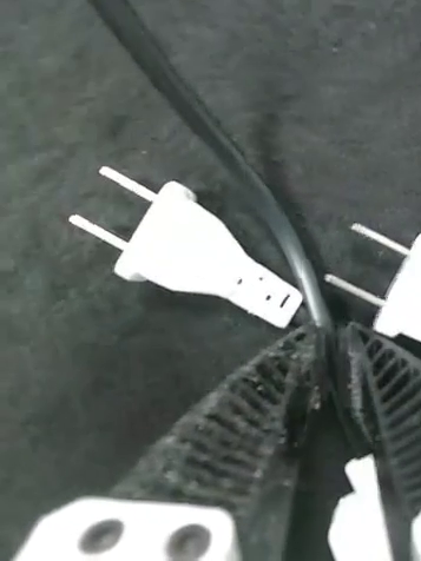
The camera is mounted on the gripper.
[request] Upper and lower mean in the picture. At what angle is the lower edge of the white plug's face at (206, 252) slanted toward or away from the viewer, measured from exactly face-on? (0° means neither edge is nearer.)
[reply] Toward the viewer by 5°.
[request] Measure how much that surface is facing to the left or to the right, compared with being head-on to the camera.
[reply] To the left by 4°.
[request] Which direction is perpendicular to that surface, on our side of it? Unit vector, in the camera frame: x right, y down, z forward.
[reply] (-0.07, -0.04, -1.00)
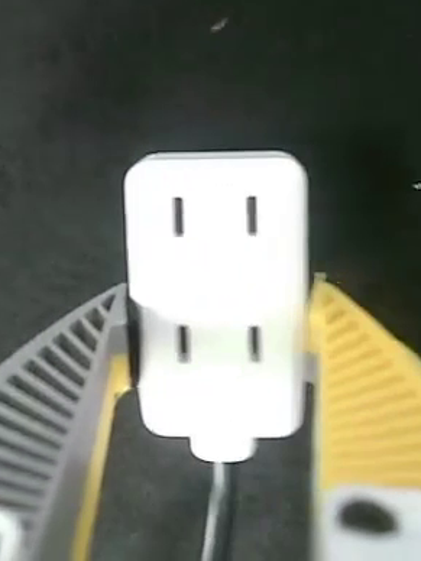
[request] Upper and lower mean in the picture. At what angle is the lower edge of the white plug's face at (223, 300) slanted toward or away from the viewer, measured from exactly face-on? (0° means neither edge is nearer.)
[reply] Away from the viewer by 14°.
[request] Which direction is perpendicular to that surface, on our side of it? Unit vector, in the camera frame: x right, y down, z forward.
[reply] (-0.04, 0.21, -0.98)
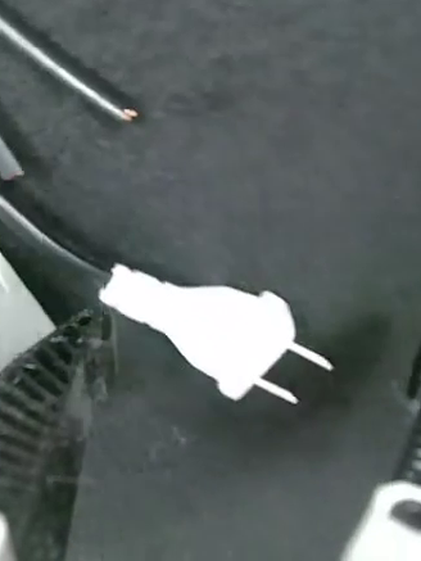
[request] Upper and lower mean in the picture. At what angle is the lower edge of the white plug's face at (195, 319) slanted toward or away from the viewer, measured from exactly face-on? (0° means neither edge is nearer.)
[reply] Away from the viewer by 29°.
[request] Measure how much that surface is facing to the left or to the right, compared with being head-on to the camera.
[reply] To the right by 2°.
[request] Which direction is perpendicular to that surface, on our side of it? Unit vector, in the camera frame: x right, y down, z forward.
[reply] (0.05, 0.42, -0.91)
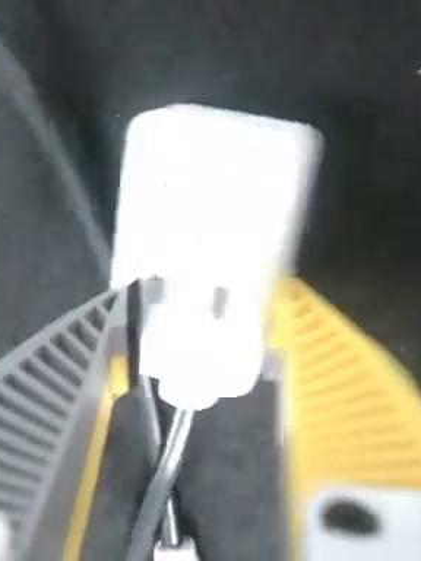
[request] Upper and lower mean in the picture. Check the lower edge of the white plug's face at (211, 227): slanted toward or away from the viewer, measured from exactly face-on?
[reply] Away from the viewer.
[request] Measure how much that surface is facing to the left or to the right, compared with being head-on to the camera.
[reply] To the left by 11°.
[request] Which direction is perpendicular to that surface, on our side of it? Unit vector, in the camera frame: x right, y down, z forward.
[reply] (-0.18, 0.33, -0.93)
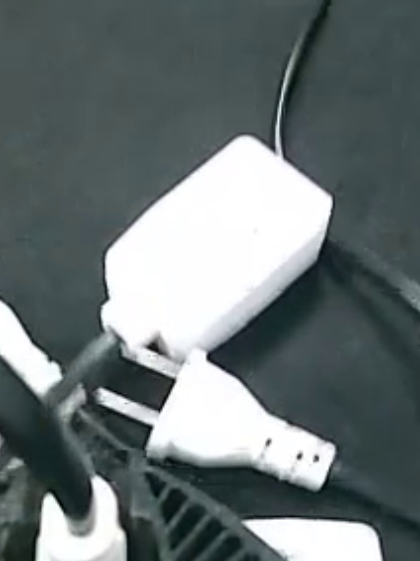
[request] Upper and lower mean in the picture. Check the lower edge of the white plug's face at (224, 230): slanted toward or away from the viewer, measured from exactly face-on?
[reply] Toward the viewer.
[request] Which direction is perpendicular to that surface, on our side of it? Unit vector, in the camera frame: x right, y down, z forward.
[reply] (0.00, -0.49, -0.87)
